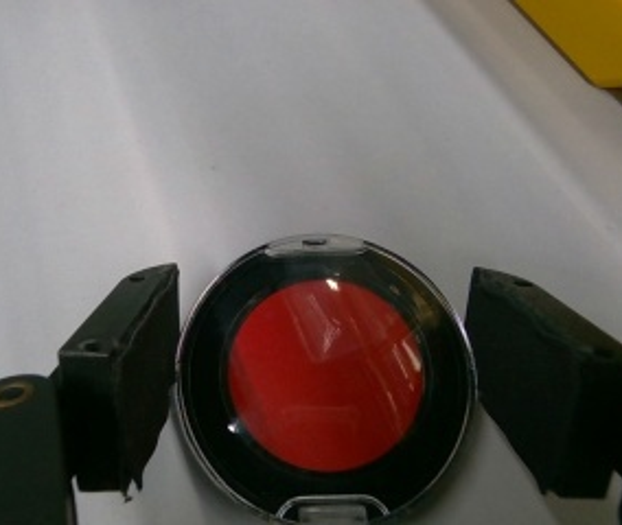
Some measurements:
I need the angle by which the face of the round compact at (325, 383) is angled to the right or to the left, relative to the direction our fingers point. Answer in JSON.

{"direction": "left", "degrees": 7}

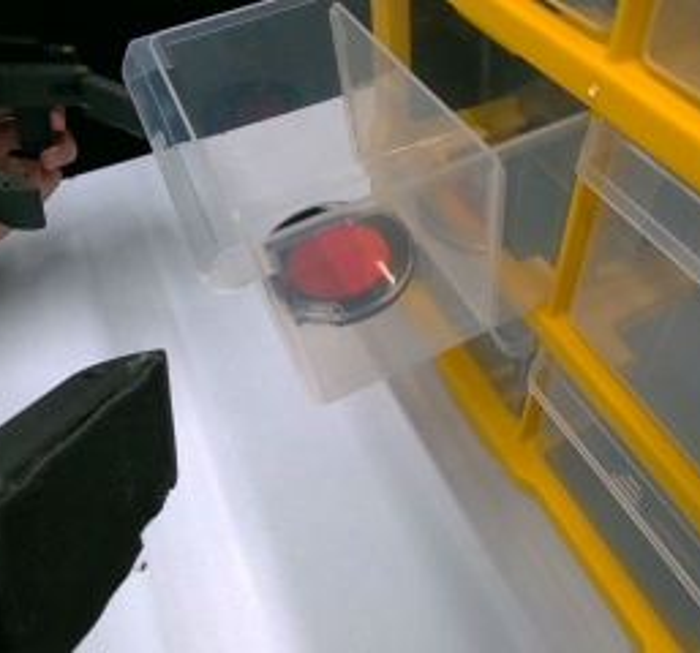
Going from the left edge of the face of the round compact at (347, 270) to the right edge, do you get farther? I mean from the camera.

Yes.

